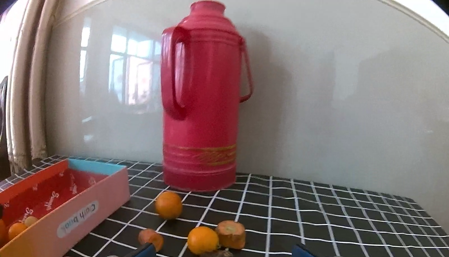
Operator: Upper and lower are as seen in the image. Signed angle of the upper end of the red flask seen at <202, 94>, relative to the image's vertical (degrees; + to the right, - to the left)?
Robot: 2
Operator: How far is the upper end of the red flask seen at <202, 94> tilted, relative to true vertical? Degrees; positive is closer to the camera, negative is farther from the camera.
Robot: 0
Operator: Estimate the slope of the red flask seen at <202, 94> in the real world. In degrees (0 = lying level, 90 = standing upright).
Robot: 89 degrees.
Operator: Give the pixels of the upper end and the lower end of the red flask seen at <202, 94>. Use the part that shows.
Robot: <207, 1> and <201, 191>
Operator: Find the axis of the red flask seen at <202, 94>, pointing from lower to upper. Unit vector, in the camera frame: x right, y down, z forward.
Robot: (0.05, -0.99, -0.15)
